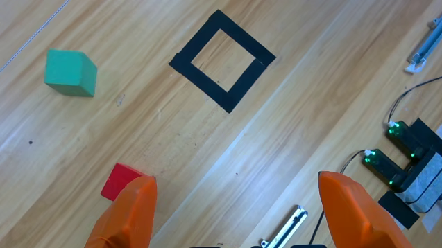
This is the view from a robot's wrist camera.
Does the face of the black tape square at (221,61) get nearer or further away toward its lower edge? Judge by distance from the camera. nearer
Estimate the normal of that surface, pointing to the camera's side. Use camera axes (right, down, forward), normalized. [0.07, -0.23, -0.97]
